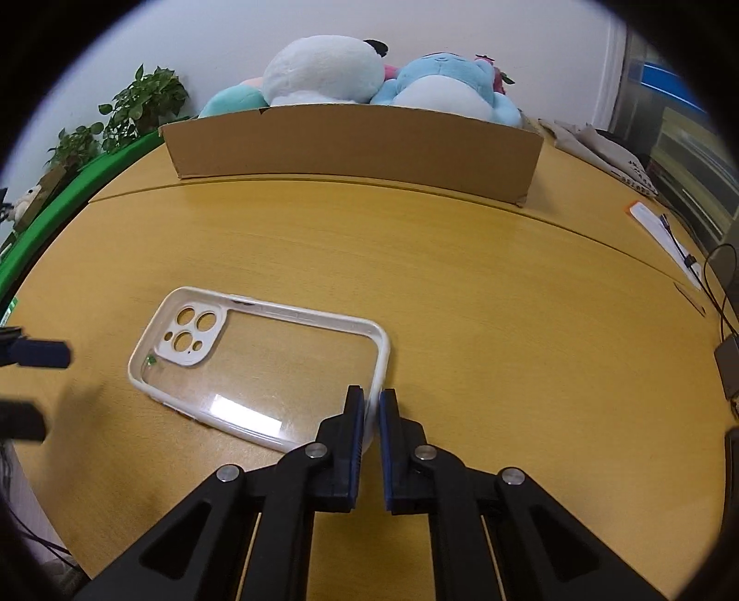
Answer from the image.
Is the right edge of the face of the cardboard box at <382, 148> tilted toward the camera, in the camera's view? Yep
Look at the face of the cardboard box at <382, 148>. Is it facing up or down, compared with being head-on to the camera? Down
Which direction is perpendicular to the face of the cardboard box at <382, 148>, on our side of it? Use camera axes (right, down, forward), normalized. (-0.22, 0.78, -0.59)
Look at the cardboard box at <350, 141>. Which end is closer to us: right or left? Right
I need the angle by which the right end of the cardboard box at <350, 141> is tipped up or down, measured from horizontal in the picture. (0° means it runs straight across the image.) Down by 2 deg
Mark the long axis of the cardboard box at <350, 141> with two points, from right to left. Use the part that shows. <537, 175> and <163, 160>
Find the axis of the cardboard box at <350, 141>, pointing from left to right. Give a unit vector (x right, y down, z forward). (0.97, 0.17, -0.14)
